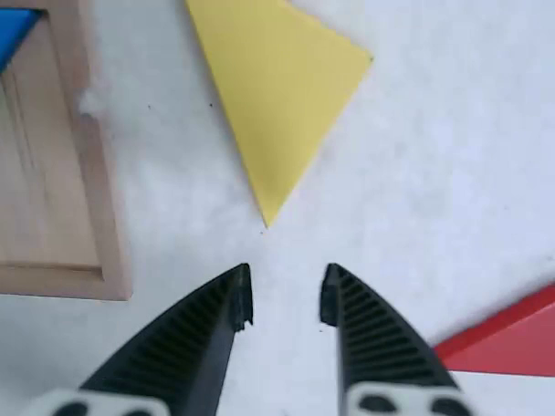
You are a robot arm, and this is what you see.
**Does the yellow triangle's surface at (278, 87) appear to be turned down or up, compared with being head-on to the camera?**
down

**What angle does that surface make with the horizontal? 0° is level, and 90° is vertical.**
1 degree

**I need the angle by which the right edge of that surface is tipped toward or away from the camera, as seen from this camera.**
1 degree toward the camera

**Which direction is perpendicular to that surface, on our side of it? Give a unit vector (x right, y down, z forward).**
(-0.02, 0.45, -0.89)

